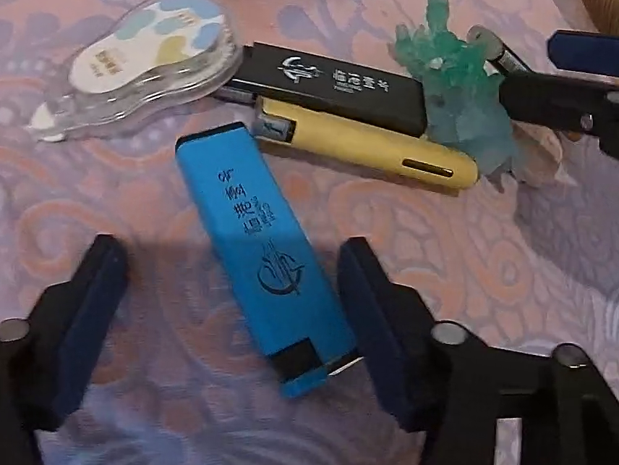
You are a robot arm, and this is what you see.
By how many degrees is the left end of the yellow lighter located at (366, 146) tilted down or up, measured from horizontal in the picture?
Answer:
16° up
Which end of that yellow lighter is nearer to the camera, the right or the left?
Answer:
left
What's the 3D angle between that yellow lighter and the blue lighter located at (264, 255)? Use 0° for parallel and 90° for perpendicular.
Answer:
56°
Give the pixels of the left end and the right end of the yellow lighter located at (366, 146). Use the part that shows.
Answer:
(254, 115) and (478, 178)
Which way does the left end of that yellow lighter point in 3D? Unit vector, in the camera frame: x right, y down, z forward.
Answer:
[-0.93, -0.21, -0.31]
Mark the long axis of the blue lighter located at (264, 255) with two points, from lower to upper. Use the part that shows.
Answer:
(327, 381) and (202, 128)
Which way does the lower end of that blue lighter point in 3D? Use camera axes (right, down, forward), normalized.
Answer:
[0.47, 0.87, -0.18]
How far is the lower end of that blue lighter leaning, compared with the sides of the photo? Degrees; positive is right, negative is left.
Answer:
26
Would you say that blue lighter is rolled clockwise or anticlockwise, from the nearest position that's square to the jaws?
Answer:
anticlockwise
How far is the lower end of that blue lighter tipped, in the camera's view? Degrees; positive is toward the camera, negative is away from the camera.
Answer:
12
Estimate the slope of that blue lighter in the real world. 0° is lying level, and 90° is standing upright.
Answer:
2°
